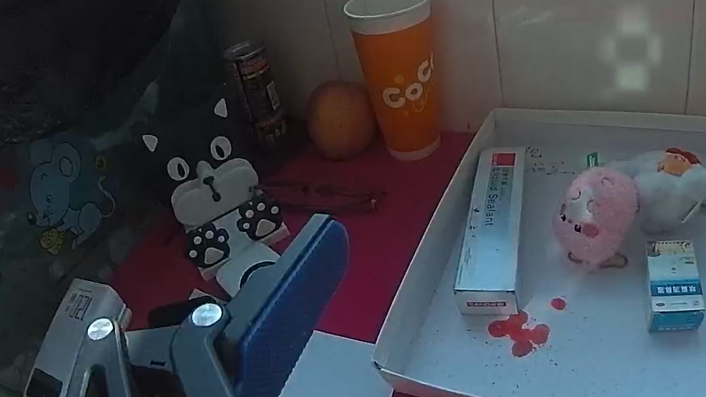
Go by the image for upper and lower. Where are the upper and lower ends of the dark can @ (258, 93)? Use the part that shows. (240, 42) and (277, 144)
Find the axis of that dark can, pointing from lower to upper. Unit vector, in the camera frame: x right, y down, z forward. [-0.31, -0.75, -0.58]
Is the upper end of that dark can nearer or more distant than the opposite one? Nearer.
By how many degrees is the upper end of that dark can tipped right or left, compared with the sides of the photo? 20° left.
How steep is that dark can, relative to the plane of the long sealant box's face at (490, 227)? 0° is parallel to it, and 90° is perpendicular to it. 87°.
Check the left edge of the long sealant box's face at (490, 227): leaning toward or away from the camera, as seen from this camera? Away.
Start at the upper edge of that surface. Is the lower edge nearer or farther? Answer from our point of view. Nearer.
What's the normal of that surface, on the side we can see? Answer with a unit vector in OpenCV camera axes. [-0.27, -0.75, -0.60]
